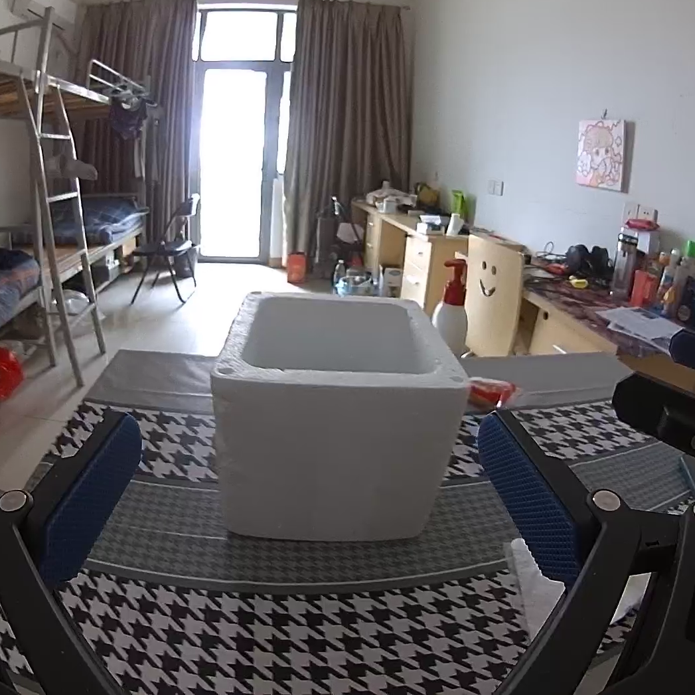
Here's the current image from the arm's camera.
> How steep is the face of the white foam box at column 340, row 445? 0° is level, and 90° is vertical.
90°
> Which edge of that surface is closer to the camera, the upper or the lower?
the upper edge
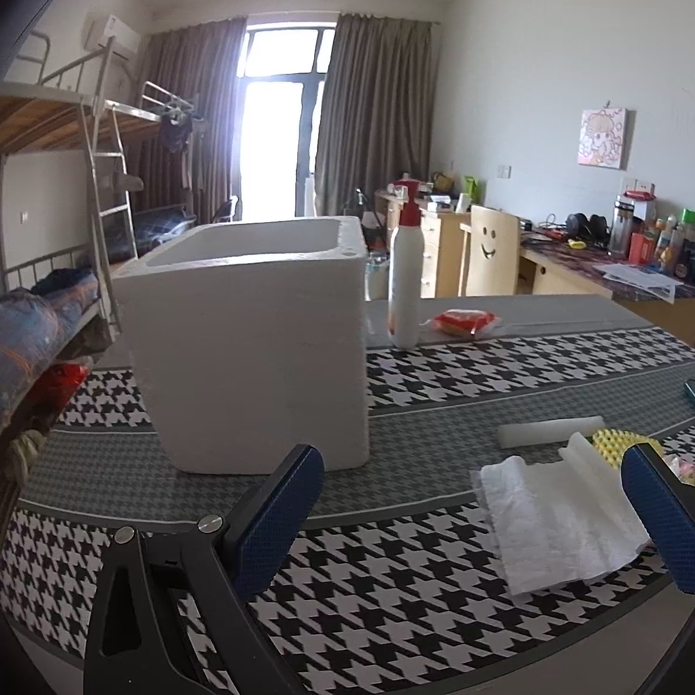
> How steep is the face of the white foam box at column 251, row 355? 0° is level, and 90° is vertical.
89°
